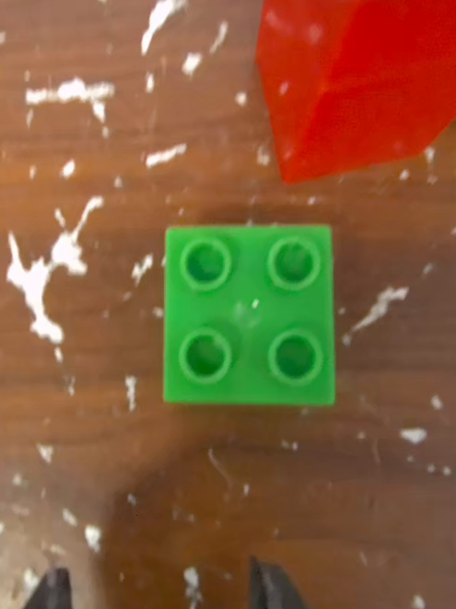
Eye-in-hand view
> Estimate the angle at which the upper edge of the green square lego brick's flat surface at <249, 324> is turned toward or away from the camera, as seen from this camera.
Away from the camera by 4 degrees
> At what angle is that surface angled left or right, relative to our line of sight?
Right by 4 degrees
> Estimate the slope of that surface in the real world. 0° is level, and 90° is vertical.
2 degrees
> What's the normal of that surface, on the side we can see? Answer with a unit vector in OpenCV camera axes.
x=0.02, y=-0.11, z=-0.99
